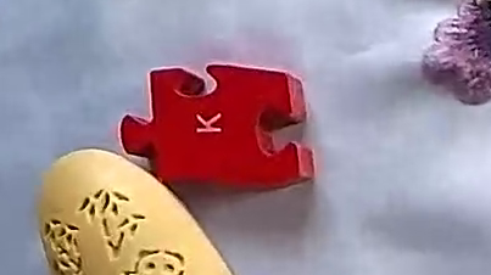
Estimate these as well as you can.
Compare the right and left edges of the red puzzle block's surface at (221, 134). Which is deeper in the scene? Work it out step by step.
Normal (right, down, forward): x=-0.28, y=-0.08, z=-0.96
Result: Left
